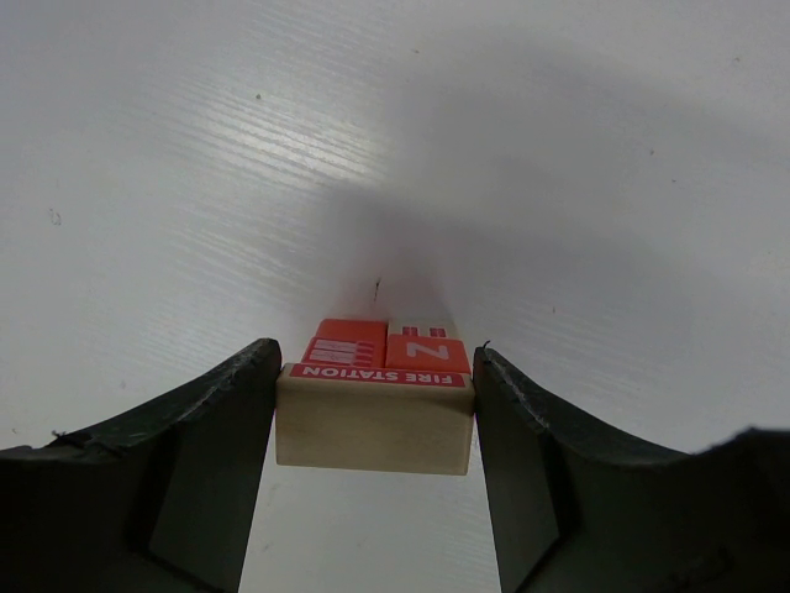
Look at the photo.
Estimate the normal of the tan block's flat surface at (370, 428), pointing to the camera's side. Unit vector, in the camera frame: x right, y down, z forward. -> (-0.01, 0.24, -0.97)
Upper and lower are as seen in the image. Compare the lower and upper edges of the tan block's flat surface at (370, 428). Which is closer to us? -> The upper edge.
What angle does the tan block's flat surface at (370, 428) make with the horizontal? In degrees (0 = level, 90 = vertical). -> 3 degrees.
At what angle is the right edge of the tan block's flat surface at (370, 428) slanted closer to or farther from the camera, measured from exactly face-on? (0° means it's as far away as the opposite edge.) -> 4 degrees closer to the camera.
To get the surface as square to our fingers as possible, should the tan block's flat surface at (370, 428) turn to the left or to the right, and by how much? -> 0 degrees.
